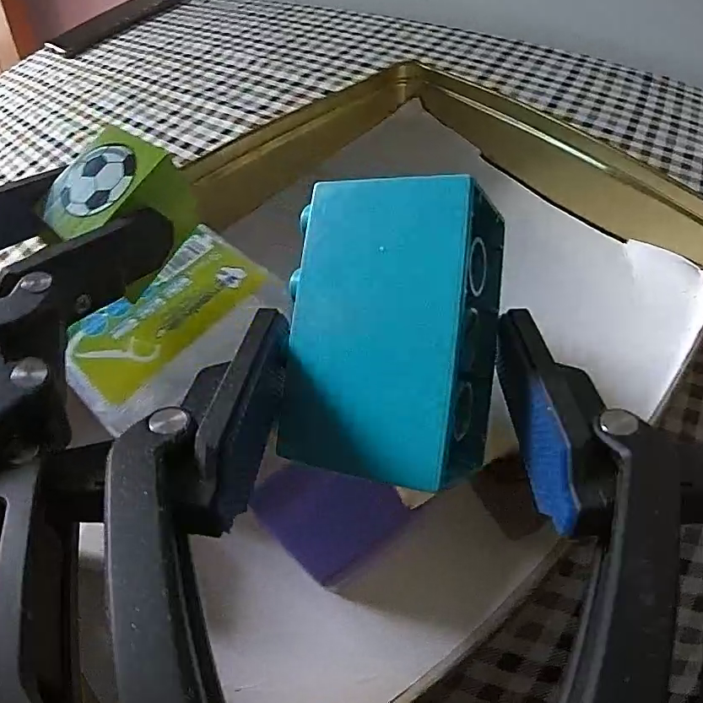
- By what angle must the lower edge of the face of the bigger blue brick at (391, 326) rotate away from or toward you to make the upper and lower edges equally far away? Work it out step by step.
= Normal (right, down, forward): (-0.47, -0.06, -0.88)
Result: Turn it 6 degrees away from me.
